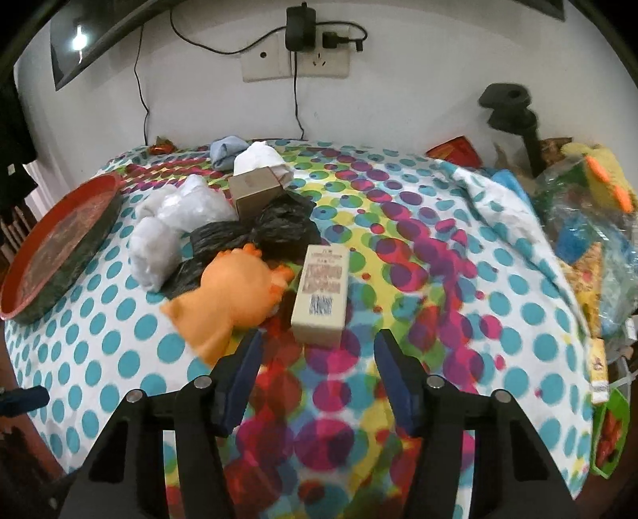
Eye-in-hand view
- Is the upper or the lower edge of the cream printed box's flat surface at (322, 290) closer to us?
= The lower edge
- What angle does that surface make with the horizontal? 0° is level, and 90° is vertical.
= 2 degrees
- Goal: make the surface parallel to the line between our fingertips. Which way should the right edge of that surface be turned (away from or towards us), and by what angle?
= Turn it away from us by 1 degree
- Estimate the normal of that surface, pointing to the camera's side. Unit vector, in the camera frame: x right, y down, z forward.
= [-0.01, -0.65, -0.76]
